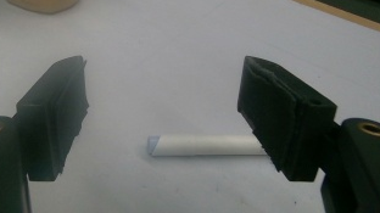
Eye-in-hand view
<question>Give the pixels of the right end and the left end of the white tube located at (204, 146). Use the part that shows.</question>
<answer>(265, 145) and (147, 146)</answer>
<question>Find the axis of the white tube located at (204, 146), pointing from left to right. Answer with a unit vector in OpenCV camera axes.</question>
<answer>[0.94, 0.01, 0.35]</answer>
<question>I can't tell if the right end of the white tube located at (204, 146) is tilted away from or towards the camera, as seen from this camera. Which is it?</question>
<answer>Away from the camera.</answer>
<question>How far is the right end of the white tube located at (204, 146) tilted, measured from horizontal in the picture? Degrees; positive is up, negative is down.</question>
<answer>0</answer>
